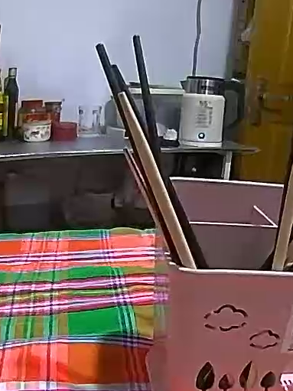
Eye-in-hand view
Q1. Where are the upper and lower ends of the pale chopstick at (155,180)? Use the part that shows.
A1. (120,92) and (190,268)

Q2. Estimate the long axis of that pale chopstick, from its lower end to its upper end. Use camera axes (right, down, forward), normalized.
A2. x=-0.36, y=-0.88, z=-0.31

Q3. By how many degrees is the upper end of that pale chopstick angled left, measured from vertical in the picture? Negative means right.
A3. 22

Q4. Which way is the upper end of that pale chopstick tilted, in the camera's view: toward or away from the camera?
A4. toward

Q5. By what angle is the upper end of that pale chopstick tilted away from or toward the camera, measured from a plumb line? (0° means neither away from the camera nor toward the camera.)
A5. 5° toward

